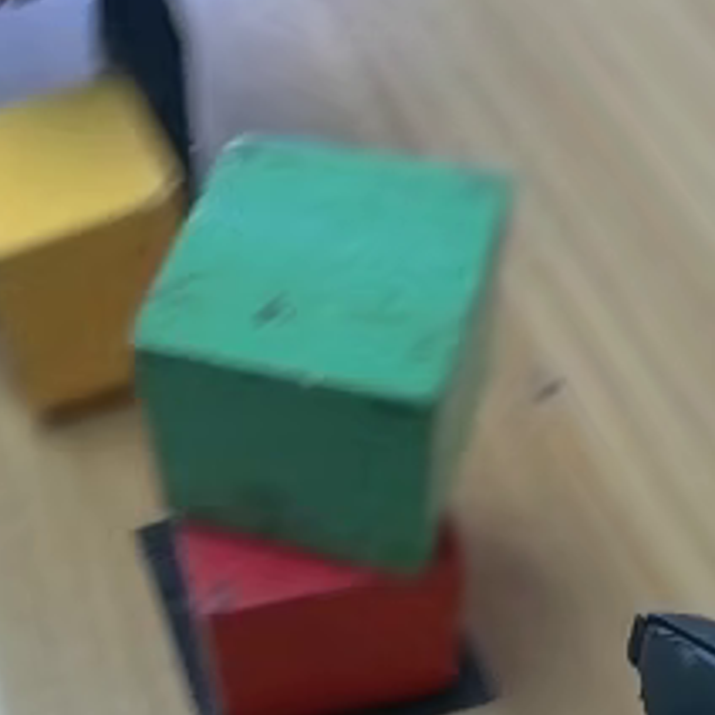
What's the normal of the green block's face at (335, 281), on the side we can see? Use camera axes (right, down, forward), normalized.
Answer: (0.02, -0.66, -0.75)
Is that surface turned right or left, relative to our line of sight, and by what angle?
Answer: 0 deg
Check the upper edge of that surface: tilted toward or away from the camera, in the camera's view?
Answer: Away from the camera
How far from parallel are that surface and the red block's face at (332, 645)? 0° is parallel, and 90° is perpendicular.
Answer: 86 deg
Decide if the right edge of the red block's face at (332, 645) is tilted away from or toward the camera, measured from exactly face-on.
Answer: Away from the camera
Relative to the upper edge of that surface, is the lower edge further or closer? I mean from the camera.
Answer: Further
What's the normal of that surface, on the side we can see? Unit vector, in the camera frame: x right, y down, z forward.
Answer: (0.24, 0.68, -0.69)
